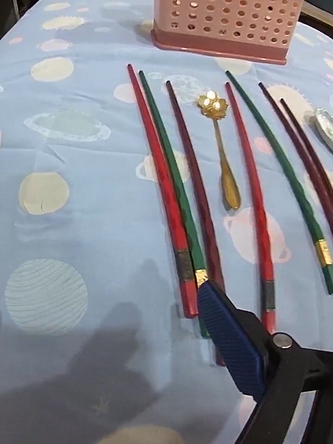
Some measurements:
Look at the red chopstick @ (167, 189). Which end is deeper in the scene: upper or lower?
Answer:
upper
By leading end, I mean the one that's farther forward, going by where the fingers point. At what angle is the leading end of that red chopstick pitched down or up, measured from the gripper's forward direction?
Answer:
43 degrees up
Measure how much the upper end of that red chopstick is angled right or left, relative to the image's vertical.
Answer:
14 degrees left
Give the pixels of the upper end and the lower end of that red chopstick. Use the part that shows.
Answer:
(128, 64) and (193, 317)
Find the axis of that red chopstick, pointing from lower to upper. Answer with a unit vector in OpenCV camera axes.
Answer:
(-0.20, -0.88, 0.43)
